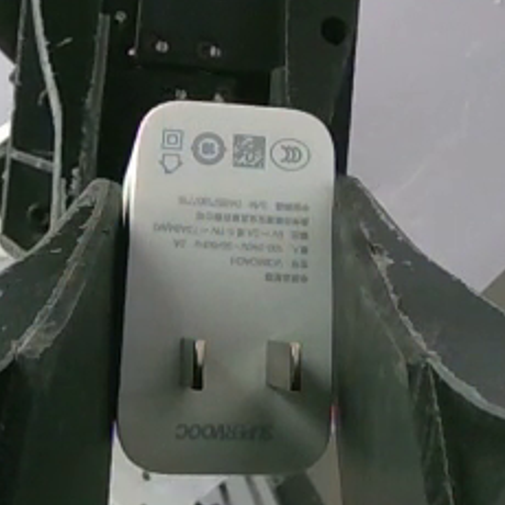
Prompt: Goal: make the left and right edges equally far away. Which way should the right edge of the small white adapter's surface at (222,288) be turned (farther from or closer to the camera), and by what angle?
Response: Turn it 7° closer to the camera

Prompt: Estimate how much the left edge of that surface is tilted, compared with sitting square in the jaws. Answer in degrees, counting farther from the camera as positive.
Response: -8

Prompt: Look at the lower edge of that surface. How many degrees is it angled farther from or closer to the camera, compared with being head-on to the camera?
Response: 5° closer

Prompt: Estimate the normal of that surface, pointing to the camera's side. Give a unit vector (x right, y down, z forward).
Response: (0.15, -0.12, -0.98)

